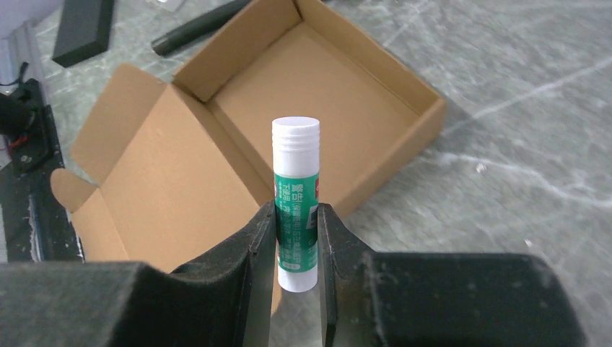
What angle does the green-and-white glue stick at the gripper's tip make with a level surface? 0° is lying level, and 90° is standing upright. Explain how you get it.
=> Ends: lower x=300, y=292; upper x=293, y=116
Axis, upper to lower (right, down, forward): x=0.02, y=0.94, z=0.34
Up: x=-0.31, y=-0.32, z=-0.90
Result: 38°
